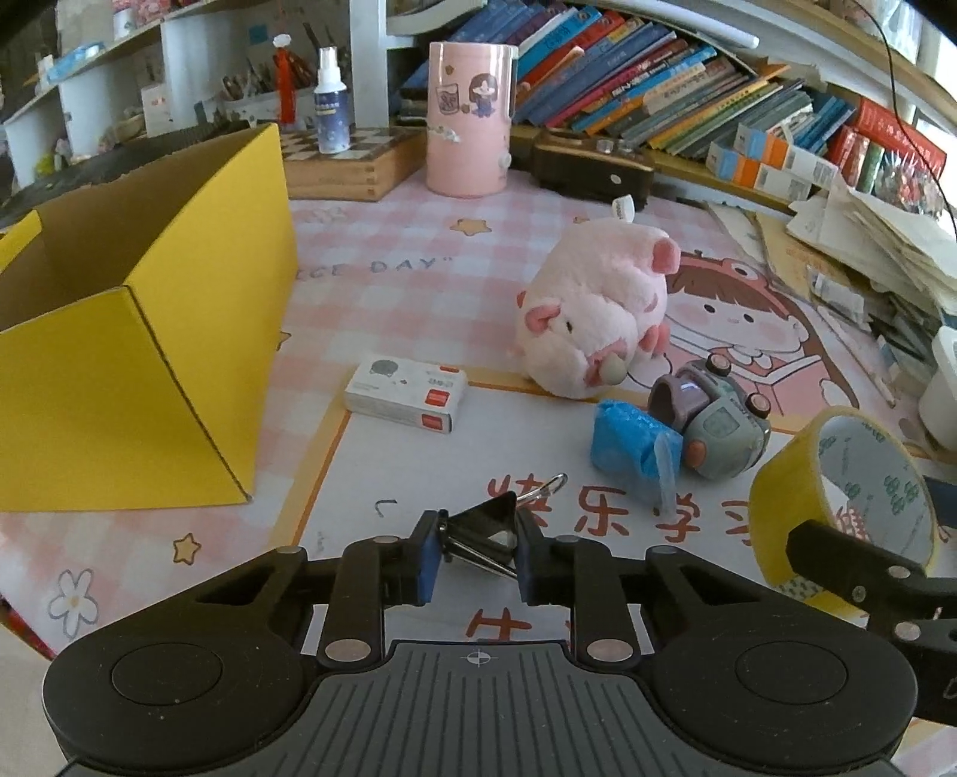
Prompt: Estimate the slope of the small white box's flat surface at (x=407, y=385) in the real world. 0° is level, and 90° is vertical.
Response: 2°

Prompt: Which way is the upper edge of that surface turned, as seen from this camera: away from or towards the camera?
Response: away

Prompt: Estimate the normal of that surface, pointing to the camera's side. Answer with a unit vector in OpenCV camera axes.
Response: (0.03, -0.67, -0.74)

